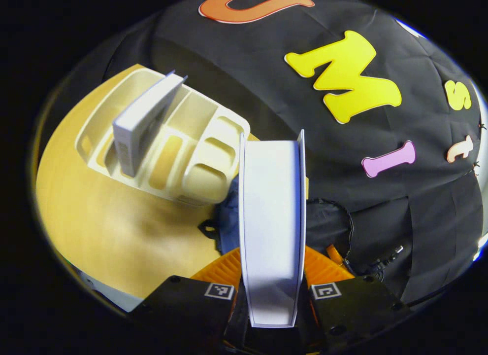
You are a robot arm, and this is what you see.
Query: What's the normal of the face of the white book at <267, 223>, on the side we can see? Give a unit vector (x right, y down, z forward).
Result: x=-0.18, y=-0.15, z=-0.97
